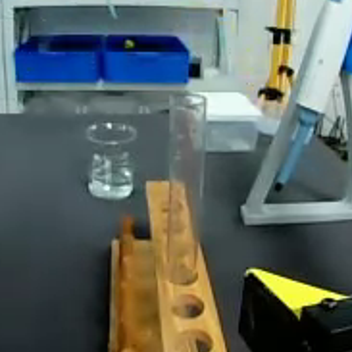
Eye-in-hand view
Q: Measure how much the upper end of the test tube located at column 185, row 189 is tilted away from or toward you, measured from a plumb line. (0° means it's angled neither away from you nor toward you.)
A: Toward by 1°
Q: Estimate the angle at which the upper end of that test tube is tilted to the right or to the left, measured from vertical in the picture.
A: Right by 3°
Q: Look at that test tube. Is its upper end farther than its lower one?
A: No
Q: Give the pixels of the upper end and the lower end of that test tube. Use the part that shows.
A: column 188, row 95 and column 179, row 283
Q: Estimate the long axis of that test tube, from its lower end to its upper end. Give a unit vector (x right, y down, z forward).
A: [0.02, -0.88, -0.48]
